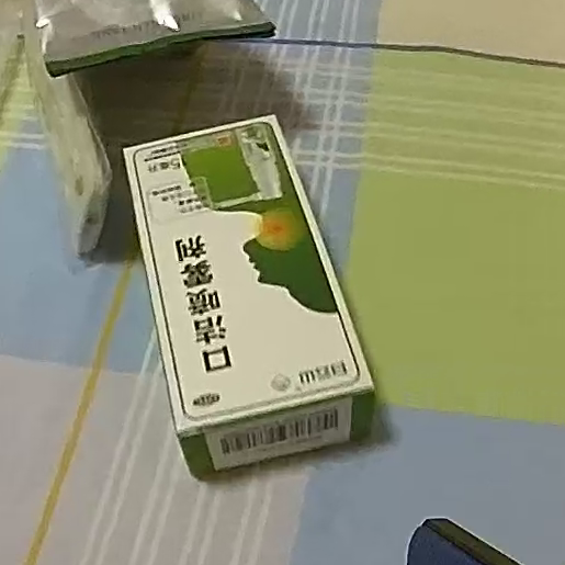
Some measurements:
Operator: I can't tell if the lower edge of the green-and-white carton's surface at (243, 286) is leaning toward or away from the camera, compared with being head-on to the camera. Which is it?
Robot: Toward.
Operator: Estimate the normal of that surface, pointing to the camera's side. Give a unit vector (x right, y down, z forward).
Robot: x=-0.05, y=-0.59, z=-0.81
